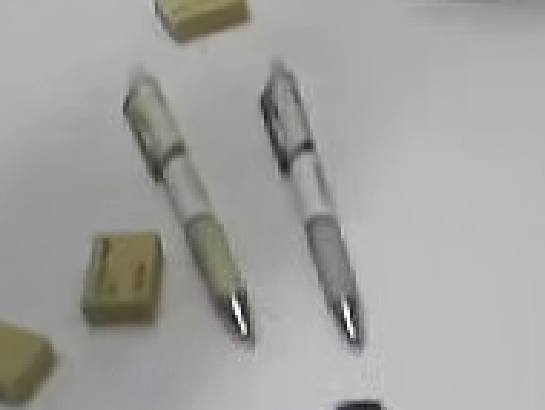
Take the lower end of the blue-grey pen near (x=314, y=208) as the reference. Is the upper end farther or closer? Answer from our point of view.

Farther.

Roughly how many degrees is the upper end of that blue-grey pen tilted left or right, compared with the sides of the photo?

Left by 18°.

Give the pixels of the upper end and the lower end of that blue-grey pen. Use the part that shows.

(x=269, y=65) and (x=359, y=348)

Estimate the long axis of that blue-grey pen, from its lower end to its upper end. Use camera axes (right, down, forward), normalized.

(-0.18, -0.65, 0.74)

